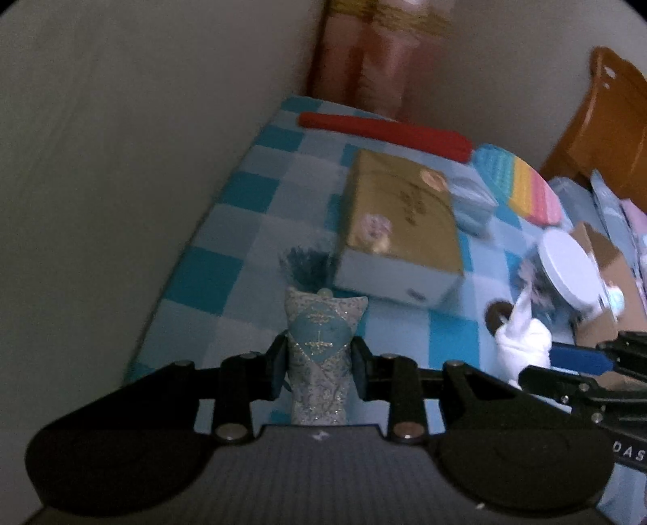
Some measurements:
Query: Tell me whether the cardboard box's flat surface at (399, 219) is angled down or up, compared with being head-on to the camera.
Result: Up.
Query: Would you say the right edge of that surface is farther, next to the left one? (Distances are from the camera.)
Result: Yes.
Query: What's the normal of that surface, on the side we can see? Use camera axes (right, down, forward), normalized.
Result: [0.18, -0.56, -0.81]
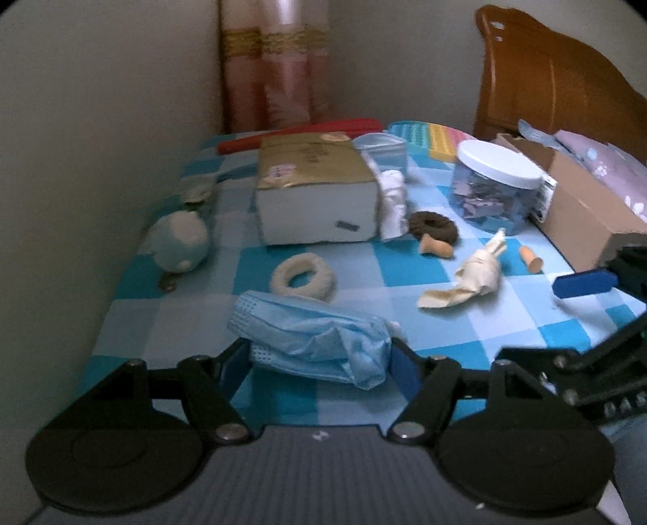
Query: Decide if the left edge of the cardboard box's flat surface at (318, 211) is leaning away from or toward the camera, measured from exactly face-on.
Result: Toward.
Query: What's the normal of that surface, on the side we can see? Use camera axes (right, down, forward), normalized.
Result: [0.15, 0.64, -0.76]
